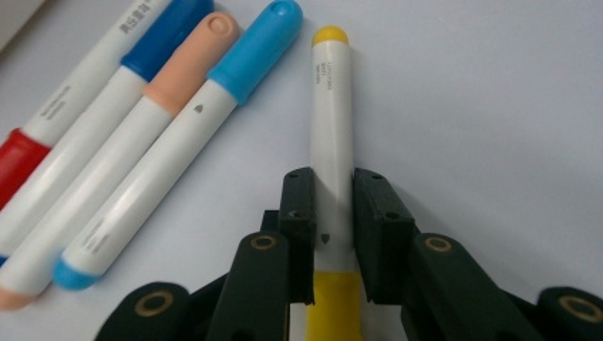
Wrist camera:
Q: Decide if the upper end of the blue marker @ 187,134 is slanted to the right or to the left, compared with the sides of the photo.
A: Right
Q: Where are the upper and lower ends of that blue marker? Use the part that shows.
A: 296,3 and 63,287
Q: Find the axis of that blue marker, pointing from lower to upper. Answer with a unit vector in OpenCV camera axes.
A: [0.59, -0.79, 0.14]
